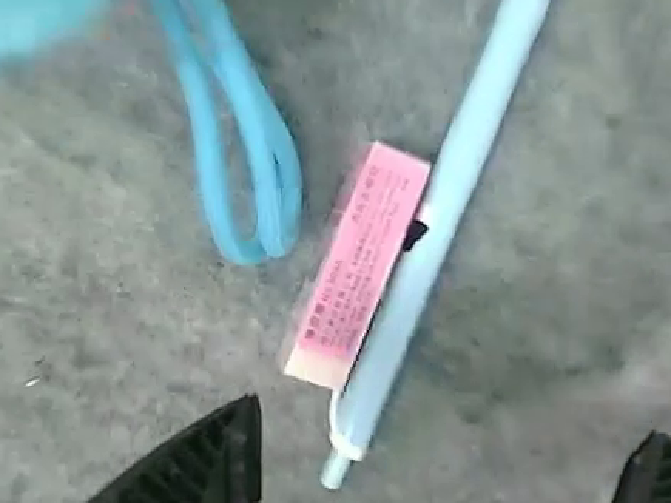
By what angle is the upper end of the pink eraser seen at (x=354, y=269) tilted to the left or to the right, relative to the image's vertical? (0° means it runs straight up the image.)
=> 22° right
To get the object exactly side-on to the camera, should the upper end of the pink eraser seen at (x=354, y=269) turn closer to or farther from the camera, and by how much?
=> 0°
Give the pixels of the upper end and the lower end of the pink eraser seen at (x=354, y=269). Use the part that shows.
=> (x=402, y=152) and (x=308, y=383)
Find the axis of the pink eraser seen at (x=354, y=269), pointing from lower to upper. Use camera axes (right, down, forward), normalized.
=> x=0.38, y=-0.93, z=0.01
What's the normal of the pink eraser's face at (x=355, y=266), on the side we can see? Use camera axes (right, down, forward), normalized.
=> x=0.19, y=0.07, z=-0.98
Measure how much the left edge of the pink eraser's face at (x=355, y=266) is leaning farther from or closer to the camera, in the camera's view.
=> 13° closer
